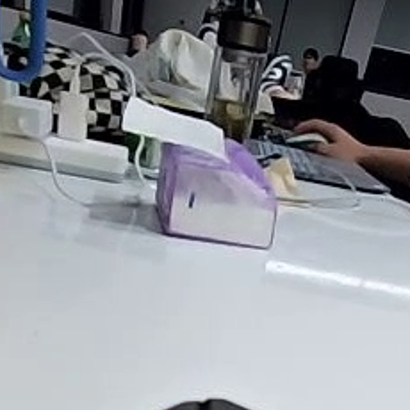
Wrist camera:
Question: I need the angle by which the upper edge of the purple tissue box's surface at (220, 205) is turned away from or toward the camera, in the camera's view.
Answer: 8 deg toward.

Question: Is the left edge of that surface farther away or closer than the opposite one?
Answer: Closer.

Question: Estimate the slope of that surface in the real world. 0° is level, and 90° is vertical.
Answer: 85 deg.

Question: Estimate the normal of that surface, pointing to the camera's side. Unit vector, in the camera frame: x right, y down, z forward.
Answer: (0.15, 0.13, -0.98)

